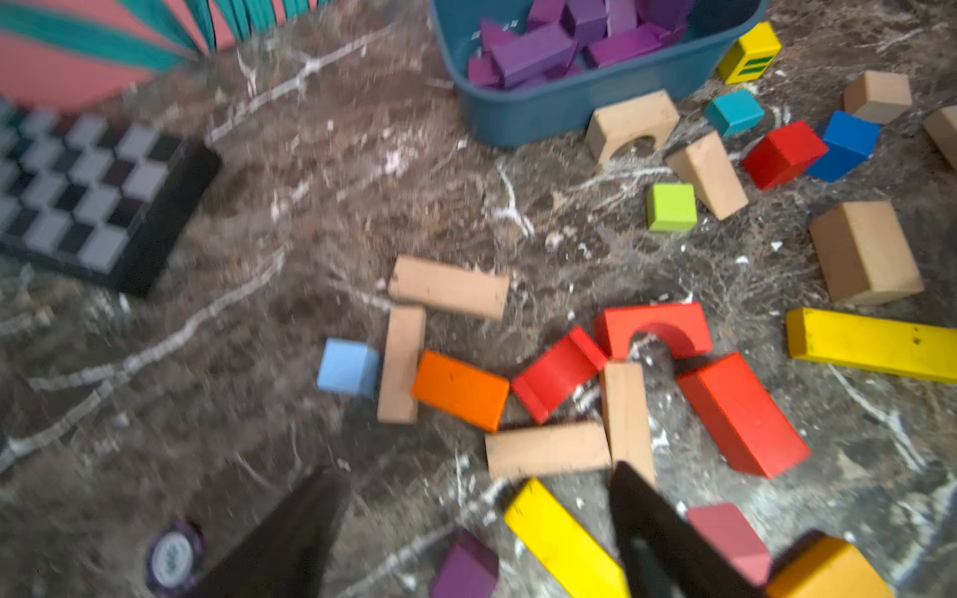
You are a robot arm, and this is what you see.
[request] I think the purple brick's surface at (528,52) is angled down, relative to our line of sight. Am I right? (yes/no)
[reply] No
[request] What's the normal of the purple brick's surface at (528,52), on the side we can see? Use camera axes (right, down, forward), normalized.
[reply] (-0.05, -0.27, -0.96)
